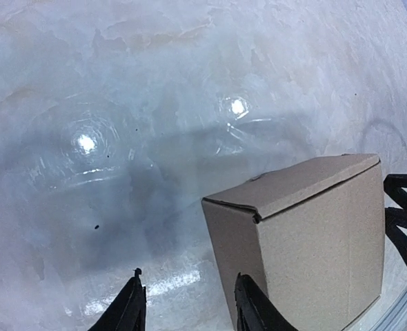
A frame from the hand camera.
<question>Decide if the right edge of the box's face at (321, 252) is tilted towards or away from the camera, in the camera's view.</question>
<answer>away</answer>
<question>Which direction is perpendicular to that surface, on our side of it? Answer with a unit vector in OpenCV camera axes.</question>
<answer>(0.34, -0.02, -0.94)</answer>
